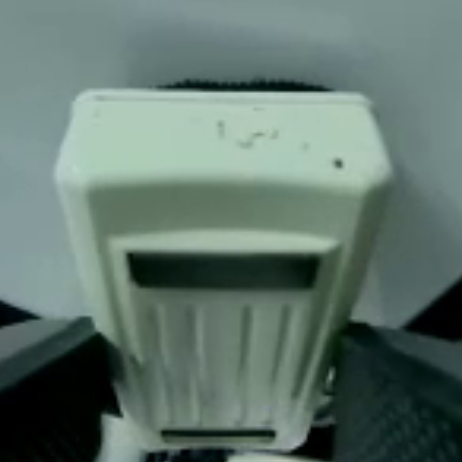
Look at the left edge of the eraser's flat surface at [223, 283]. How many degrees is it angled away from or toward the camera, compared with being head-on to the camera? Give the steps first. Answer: Normal (right, down, forward): (0.00, 0.67, -0.75)
Result: 1 degree away from the camera
